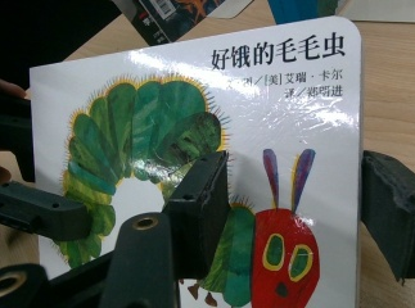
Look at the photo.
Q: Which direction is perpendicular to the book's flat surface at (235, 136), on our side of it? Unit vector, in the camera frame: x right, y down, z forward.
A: x=-0.59, y=-0.05, z=-0.81
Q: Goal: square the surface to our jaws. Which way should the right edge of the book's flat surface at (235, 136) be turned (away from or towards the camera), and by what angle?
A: turn it 24 deg away from the camera
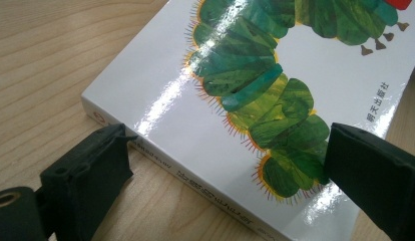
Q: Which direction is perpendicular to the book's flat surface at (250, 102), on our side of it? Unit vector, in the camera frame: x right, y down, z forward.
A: x=0.18, y=-0.33, z=-0.93
